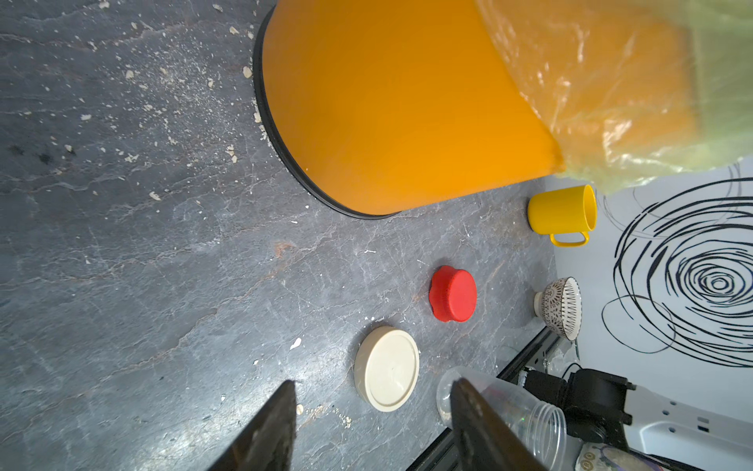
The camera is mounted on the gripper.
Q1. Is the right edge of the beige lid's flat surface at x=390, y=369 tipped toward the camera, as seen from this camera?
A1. No.

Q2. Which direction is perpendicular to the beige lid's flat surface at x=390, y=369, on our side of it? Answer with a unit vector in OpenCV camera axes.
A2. x=0.62, y=-0.05, z=-0.78

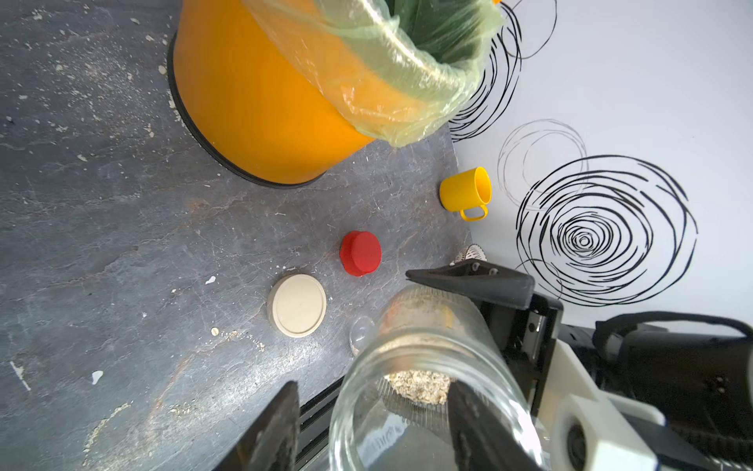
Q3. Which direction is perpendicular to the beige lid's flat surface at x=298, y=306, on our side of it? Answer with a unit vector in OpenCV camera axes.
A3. x=0.68, y=-0.13, z=-0.72

